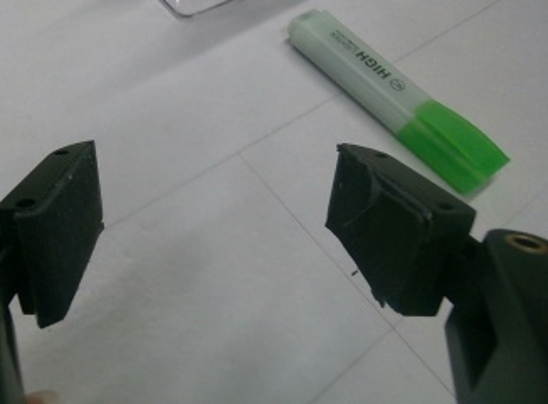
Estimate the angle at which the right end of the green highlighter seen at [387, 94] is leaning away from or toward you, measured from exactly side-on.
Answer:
toward me by 14°
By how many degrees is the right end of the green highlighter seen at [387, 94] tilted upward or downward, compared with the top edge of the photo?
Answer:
downward by 40°
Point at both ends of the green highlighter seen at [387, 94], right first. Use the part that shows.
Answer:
[489, 179] and [296, 17]
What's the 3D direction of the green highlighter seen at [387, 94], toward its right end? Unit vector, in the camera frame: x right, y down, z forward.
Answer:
(0.64, 0.74, -0.21)
